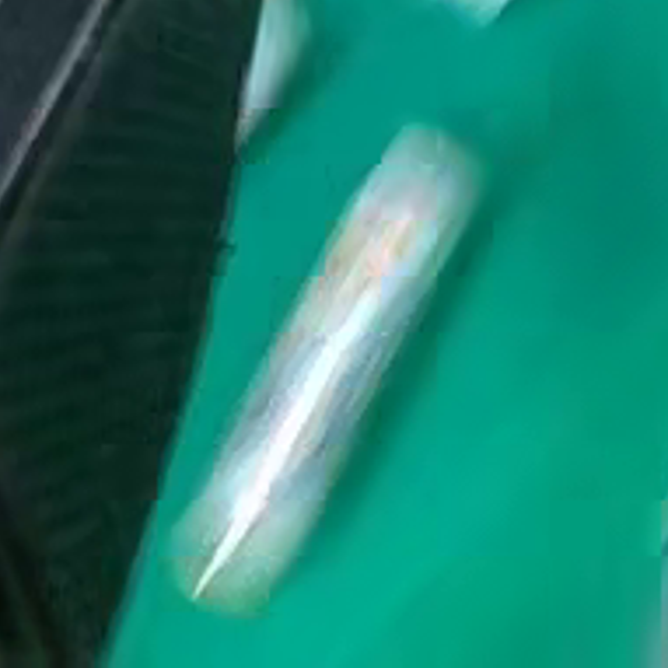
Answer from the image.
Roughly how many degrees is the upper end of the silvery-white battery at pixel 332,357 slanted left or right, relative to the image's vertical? Right by 27 degrees.
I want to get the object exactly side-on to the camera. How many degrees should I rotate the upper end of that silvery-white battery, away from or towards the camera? Turn it away from the camera by 2 degrees.
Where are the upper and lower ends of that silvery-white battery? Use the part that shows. 442,136 and 207,607
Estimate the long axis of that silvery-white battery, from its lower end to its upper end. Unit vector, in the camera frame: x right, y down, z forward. (0.45, -0.89, -0.02)
